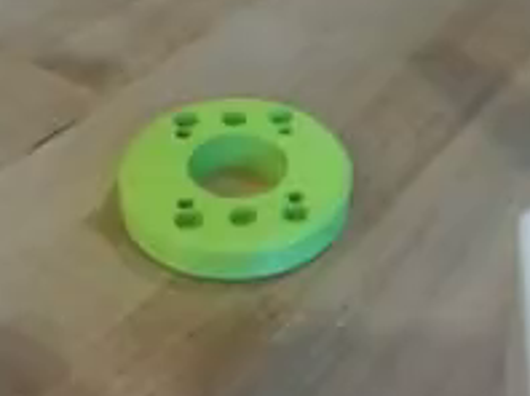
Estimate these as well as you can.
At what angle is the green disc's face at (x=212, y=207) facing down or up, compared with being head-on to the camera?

Up by 45 degrees.

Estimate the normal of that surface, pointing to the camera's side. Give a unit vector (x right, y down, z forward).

[0.02, -0.71, -0.70]

